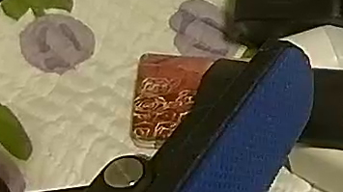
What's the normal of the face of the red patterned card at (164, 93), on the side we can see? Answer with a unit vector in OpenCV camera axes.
[-0.09, -0.78, -0.62]
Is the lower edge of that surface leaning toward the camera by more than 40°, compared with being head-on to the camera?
yes
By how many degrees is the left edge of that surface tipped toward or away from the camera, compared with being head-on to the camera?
8° away
